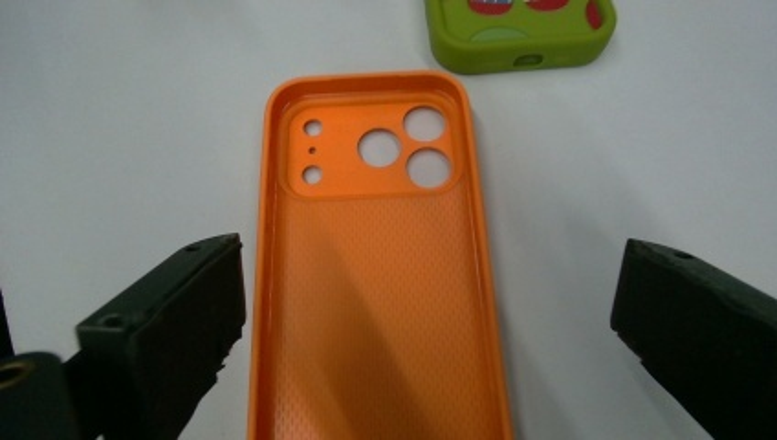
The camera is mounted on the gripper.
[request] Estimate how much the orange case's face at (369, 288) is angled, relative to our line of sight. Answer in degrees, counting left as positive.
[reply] 5
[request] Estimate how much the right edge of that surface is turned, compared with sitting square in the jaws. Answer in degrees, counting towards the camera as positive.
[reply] 3
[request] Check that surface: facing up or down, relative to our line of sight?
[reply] Up.
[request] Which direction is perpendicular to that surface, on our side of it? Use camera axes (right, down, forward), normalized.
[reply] x=-0.05, y=-0.34, z=-0.94
